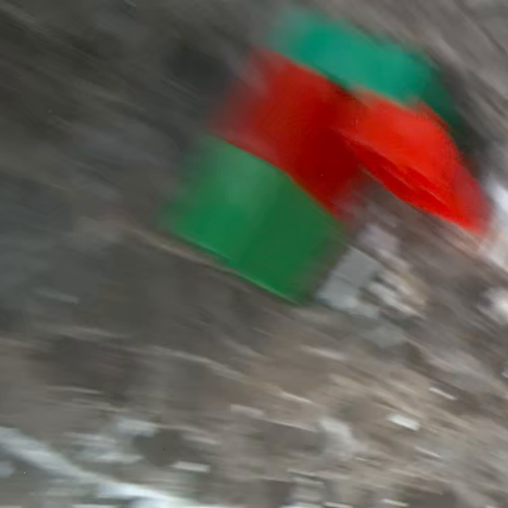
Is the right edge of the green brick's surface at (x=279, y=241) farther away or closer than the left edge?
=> farther away
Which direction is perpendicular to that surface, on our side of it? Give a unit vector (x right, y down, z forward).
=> x=0.51, y=0.25, z=-0.82
